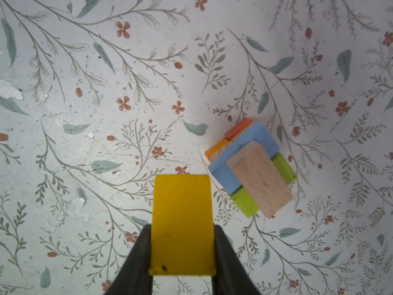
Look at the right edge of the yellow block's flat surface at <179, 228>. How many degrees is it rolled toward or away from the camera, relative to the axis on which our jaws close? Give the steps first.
Normal (right, down, forward): [0.11, -0.36, -0.93]
Line between the fingertips: [1.00, -0.01, 0.09]
Result: Away by 1°
